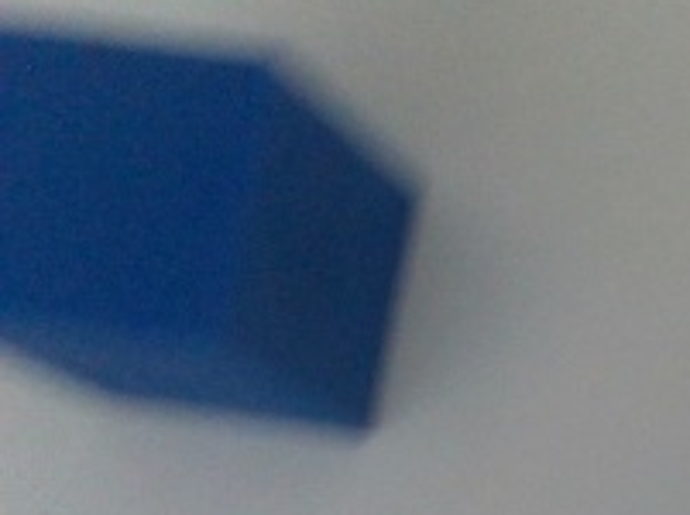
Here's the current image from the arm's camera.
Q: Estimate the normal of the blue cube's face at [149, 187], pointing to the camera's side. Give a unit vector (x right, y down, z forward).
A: [-0.37, -0.39, -0.84]
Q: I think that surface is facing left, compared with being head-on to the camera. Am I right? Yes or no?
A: yes
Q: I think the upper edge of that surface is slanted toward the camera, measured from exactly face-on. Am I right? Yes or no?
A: no
